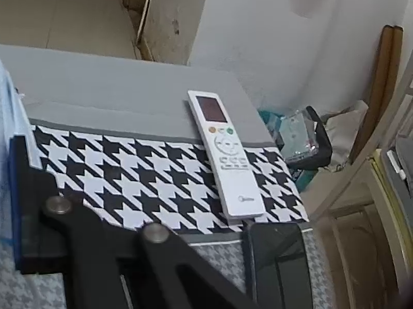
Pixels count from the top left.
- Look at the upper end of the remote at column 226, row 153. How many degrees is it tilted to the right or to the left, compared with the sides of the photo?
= 20° left
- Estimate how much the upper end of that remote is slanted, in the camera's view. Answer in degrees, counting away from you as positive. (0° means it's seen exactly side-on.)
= 39
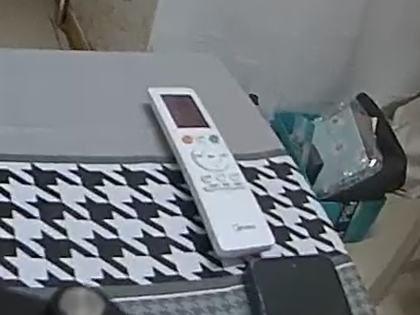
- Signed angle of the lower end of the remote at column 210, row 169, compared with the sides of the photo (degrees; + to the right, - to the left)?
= 26
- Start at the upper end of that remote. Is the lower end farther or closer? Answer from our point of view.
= closer
